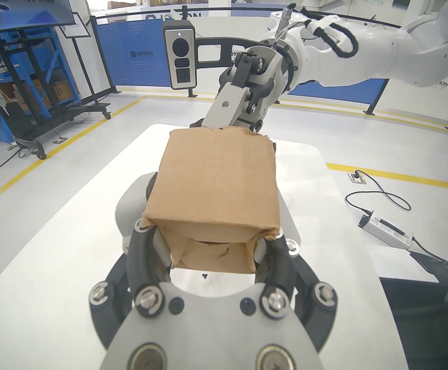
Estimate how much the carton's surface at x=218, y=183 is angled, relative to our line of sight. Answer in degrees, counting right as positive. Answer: 3
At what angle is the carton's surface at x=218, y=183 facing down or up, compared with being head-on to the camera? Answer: 34° up
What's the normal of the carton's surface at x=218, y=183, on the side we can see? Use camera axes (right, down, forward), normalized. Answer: x=0.07, y=-0.56, z=-0.83
